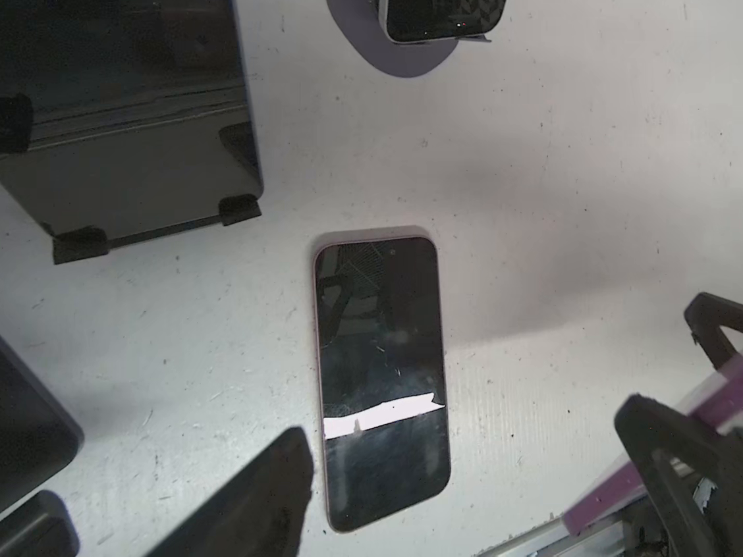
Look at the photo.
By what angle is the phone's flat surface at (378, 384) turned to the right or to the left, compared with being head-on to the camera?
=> 16° to the right
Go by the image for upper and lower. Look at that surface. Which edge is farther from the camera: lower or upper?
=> the lower edge
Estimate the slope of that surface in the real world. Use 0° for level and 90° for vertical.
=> 2°
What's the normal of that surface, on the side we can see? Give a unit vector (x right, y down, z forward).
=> x=0.24, y=0.10, z=-0.96
